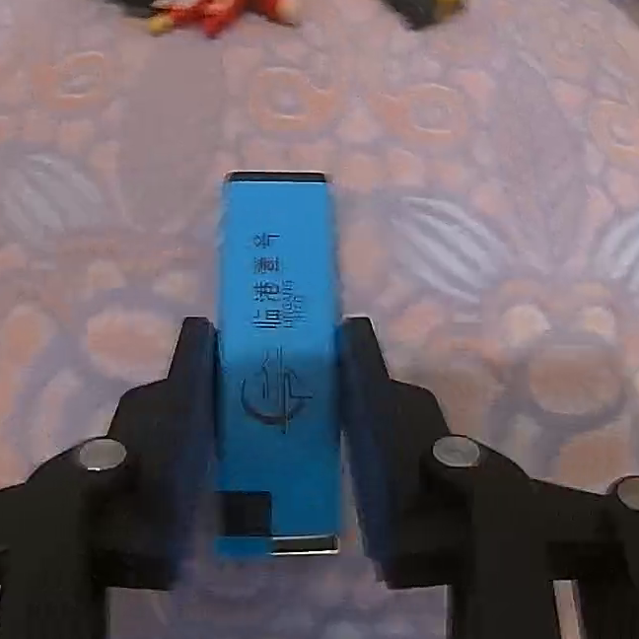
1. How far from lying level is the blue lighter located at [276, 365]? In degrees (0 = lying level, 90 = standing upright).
1°
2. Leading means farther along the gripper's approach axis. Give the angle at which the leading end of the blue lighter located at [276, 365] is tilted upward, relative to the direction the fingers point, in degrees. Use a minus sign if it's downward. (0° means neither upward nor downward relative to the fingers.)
44
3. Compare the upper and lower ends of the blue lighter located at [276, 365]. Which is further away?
upper
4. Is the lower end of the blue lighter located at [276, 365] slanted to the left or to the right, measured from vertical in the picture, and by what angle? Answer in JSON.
{"direction": "right", "degrees": 1}
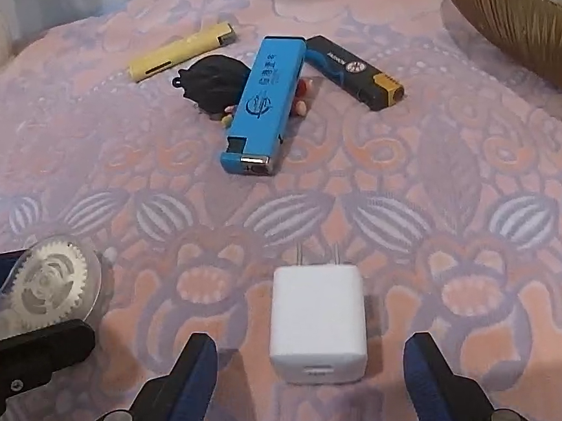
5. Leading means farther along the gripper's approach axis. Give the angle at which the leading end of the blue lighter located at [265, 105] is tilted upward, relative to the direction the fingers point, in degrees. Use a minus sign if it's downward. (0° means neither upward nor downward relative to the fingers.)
58
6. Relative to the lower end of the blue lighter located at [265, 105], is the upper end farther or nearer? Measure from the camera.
farther
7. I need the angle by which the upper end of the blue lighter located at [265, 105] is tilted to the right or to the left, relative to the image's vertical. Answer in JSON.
{"direction": "right", "degrees": 17}
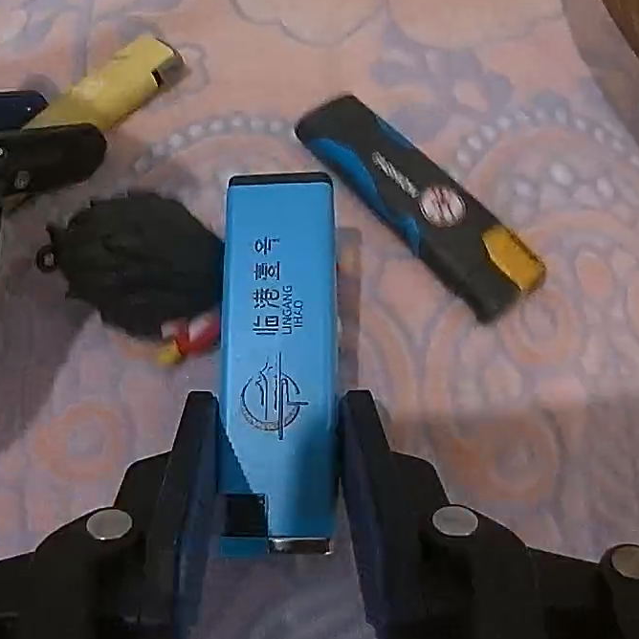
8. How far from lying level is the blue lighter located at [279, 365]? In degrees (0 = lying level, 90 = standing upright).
11°
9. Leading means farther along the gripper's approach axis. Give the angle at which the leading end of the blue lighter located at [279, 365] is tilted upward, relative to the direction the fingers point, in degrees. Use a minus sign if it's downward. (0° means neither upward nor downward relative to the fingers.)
53
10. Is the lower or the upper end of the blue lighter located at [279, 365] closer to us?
lower
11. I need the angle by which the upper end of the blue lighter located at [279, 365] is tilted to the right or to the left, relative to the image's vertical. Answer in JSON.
{"direction": "left", "degrees": 1}
